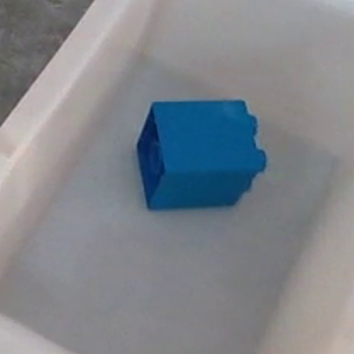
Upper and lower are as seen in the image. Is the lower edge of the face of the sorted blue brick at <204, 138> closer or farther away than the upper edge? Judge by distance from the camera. closer
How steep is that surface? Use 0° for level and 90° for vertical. 2°
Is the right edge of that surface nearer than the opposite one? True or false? false
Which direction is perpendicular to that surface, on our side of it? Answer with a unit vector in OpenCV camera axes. [0.24, -0.46, -0.85]
